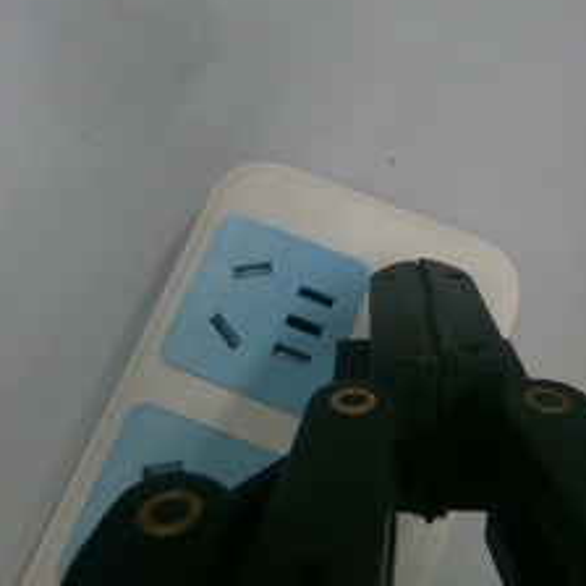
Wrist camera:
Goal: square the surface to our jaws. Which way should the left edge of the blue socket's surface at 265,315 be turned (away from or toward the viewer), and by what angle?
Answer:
turn it away from the viewer by 3 degrees
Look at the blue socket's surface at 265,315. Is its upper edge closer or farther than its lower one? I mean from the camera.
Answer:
farther
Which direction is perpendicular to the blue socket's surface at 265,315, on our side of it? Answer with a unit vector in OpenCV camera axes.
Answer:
(-0.06, -0.24, -0.97)
